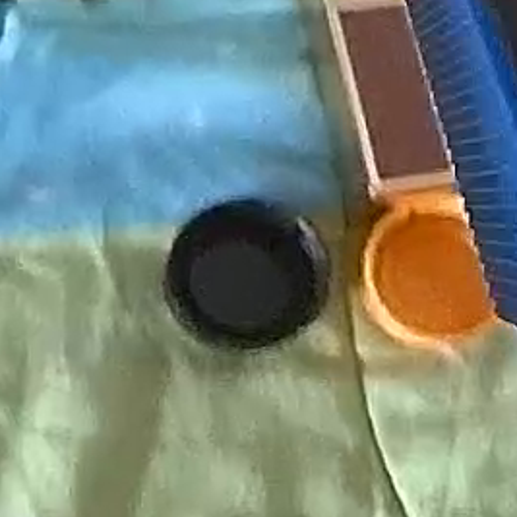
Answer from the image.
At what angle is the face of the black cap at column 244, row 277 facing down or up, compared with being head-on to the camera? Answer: 3 degrees up.
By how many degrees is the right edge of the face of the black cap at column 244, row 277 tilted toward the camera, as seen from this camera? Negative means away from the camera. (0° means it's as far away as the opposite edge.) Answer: -13
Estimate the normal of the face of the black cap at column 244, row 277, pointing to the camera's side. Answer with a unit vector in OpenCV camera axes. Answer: x=0.24, y=-0.07, z=-0.97
